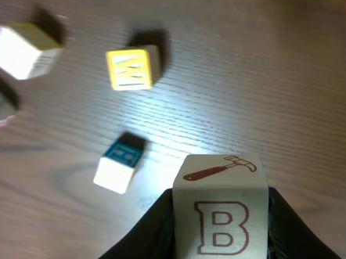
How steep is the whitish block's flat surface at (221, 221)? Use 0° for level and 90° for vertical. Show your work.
Normal (right, down, forward): x=-0.16, y=0.18, z=-0.97
Up: x=-0.22, y=0.41, z=-0.89
Result: 15 degrees
